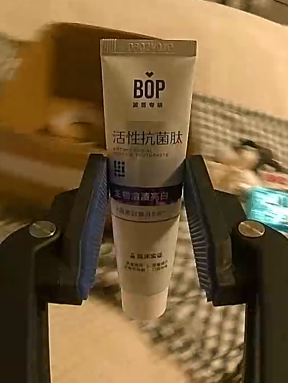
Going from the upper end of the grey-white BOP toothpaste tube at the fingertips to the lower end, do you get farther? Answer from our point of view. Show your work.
Ends: lower column 142, row 321; upper column 148, row 38
Axis, upper to lower (right, down, forward): (-0.02, 0.84, 0.54)
Result: yes
